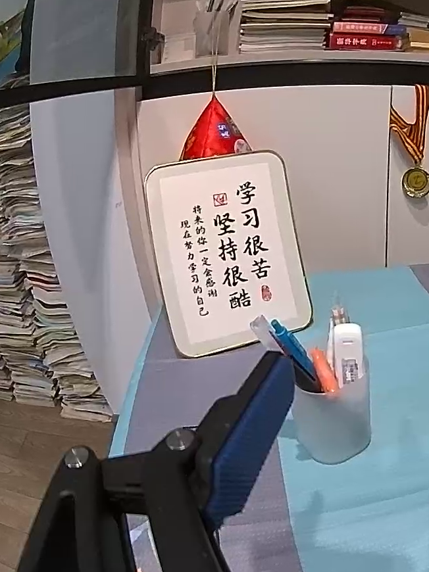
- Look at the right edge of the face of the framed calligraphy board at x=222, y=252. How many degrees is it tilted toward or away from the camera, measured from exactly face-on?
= 5 deg away from the camera
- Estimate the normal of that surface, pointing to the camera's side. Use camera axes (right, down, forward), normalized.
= (0.06, 0.01, -1.00)
